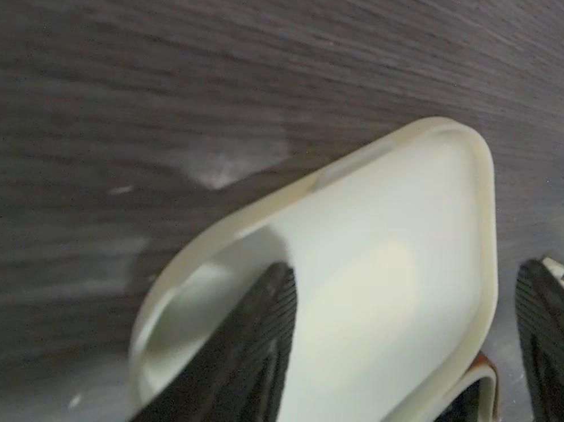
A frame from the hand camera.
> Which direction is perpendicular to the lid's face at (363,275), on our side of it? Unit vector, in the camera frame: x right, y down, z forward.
(0.36, 0.53, -0.77)
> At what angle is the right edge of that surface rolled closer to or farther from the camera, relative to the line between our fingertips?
Farther from the camera by 35°.
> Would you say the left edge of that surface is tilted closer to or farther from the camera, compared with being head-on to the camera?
Closer to the camera.
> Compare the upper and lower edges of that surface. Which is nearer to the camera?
The upper edge.
